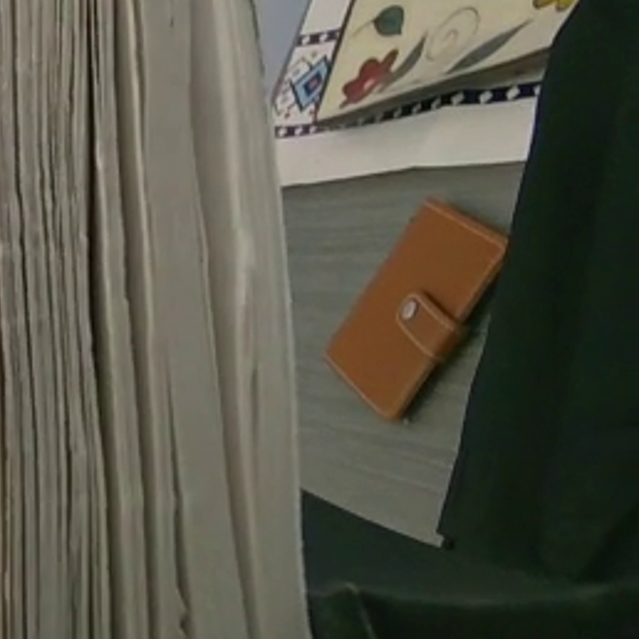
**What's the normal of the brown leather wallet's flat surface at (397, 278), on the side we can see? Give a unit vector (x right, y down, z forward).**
[-0.77, -0.38, -0.51]

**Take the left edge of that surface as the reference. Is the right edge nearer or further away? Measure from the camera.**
Nearer.

